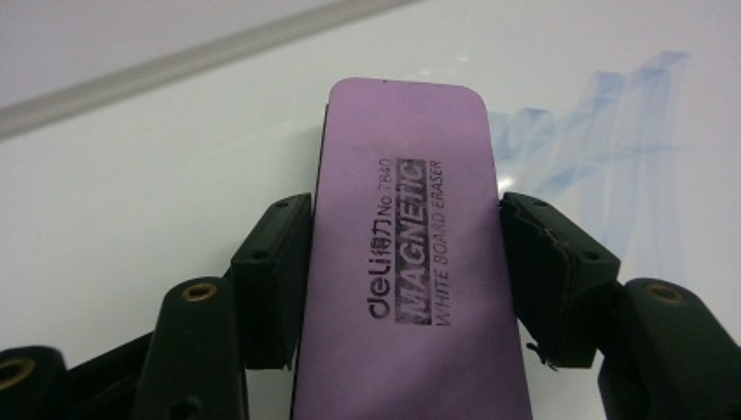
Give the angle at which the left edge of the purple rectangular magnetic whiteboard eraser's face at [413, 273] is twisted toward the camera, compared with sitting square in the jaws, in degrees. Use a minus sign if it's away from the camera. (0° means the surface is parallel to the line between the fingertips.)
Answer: 4
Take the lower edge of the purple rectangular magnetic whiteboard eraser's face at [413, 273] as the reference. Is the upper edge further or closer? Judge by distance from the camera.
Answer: further
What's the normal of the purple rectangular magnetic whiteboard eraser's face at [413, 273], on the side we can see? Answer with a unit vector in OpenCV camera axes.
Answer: (0.06, -0.46, -0.88)
